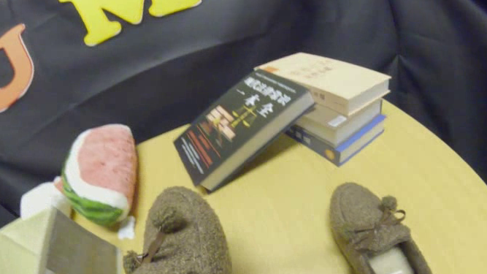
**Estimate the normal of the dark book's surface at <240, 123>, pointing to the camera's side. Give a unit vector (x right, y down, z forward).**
[-0.54, -0.48, -0.69]

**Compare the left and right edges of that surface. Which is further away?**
Left

